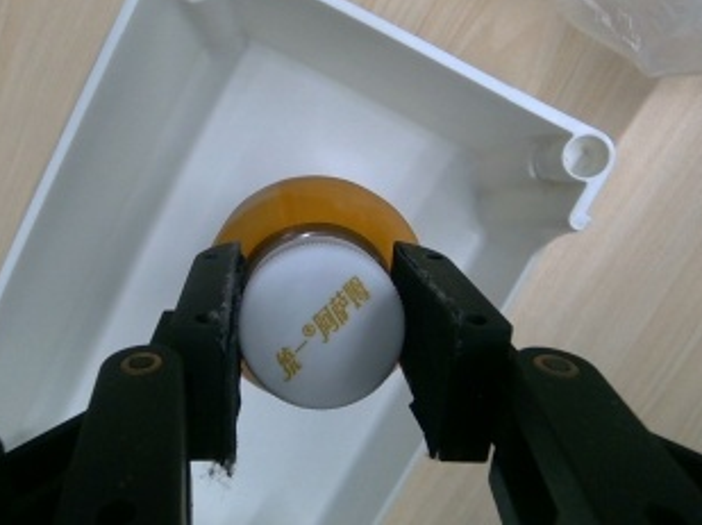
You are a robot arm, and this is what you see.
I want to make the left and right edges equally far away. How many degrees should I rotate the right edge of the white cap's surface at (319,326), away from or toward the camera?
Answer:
Turn it 5 deg toward the camera
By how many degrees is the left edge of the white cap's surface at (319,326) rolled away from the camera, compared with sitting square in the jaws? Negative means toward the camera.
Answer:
0
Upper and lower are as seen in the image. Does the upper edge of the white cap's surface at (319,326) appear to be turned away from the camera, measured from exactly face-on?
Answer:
No
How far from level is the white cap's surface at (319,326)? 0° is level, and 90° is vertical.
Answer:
5 deg
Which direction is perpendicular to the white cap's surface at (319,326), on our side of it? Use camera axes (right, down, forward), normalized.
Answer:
(0.15, 0.12, -0.98)
